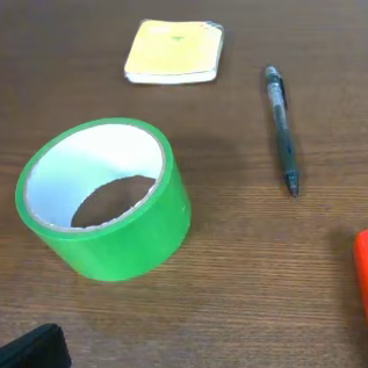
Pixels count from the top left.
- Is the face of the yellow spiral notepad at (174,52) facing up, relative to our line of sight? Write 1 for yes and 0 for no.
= 1
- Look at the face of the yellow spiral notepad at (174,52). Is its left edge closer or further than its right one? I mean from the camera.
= Further
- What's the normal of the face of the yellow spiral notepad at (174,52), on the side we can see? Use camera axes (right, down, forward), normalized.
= (-0.23, -0.60, -0.77)
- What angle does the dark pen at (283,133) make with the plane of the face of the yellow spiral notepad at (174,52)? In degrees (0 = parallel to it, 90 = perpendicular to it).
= 2 degrees
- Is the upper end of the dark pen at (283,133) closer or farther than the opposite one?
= Farther
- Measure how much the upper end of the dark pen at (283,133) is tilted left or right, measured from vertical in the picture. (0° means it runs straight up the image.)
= 10 degrees left
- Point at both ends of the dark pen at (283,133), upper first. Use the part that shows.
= (271,65) and (294,196)
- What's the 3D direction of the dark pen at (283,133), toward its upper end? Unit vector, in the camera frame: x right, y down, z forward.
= (0.04, -0.77, 0.64)
